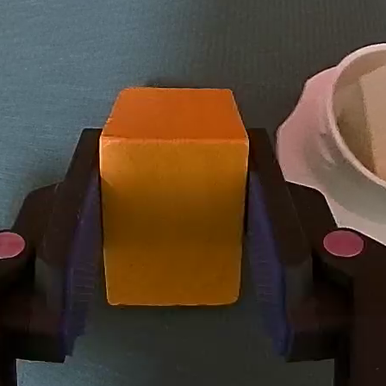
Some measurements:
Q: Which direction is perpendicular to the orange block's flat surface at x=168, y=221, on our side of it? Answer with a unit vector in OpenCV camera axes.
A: x=-0.05, y=0.37, z=-0.93
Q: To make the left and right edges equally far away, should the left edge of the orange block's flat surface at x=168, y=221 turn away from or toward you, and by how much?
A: turn it 6 deg toward me
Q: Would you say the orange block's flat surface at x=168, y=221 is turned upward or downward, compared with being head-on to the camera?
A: down
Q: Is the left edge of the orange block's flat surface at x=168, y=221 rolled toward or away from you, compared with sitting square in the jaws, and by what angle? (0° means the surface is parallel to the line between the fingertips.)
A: 5 deg away
